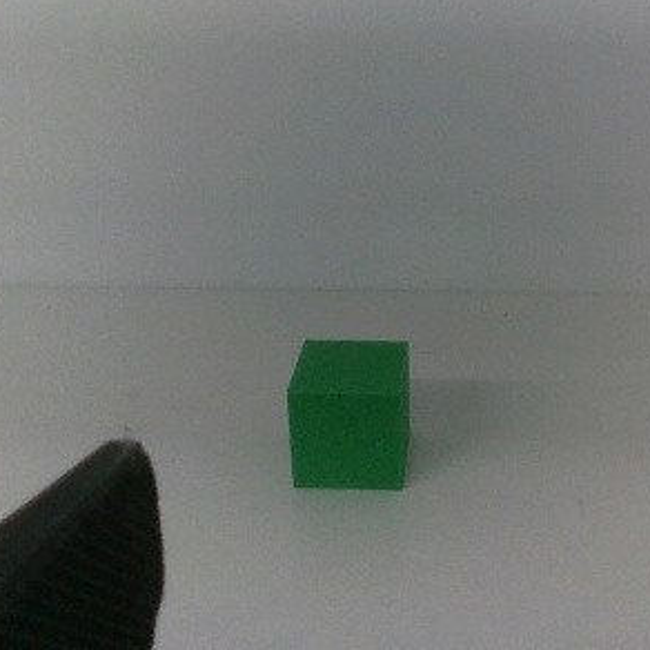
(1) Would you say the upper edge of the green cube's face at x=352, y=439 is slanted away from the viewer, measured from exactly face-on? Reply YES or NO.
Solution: NO
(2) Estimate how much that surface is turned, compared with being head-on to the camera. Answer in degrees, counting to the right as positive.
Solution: -6
